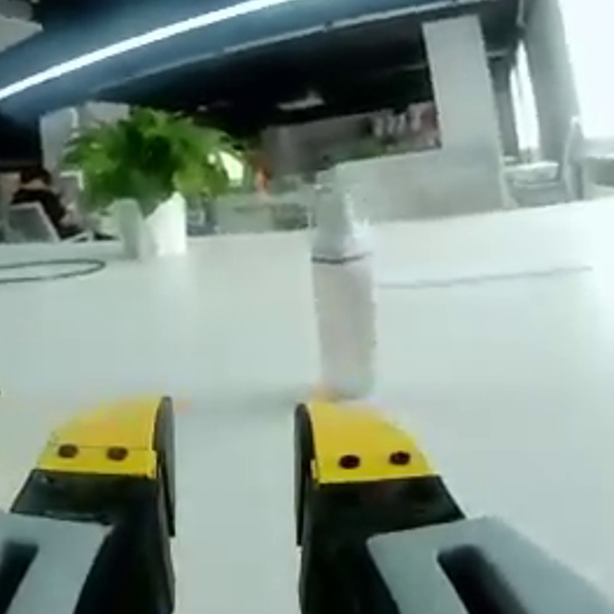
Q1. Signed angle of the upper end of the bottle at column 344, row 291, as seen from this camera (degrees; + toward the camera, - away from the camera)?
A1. 14

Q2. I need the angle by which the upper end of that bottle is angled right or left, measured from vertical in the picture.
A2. 5 degrees left

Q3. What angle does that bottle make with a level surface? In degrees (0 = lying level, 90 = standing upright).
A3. 89 degrees

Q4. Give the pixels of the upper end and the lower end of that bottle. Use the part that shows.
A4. column 333, row 184 and column 351, row 398

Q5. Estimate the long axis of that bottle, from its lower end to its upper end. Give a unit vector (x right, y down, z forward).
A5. x=-0.10, y=-0.96, z=-0.25

